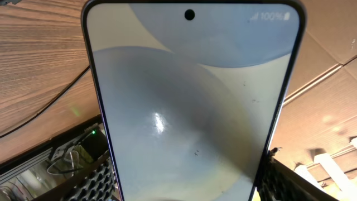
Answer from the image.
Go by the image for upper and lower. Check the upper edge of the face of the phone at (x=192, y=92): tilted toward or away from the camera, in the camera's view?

Toward the camera.

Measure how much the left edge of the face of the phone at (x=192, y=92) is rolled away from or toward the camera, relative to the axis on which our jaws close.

Away from the camera by 3 degrees.

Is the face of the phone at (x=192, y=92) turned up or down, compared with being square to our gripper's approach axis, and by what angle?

0 degrees.

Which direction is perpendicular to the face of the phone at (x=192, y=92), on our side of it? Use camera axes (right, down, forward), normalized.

(-0.05, 0.44, -0.90)

